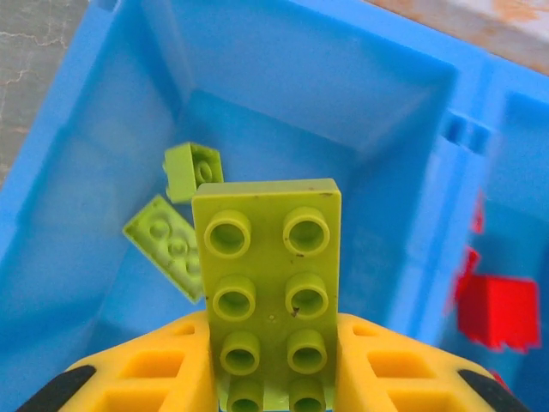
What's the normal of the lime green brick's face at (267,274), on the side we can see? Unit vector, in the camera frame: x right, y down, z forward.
[-0.01, 0.26, -0.96]

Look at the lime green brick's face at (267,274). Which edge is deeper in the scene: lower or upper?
The lower edge.

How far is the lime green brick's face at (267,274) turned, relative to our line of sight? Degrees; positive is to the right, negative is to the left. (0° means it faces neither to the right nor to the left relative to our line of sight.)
-2

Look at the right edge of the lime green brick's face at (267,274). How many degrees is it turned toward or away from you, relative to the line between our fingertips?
0 degrees.

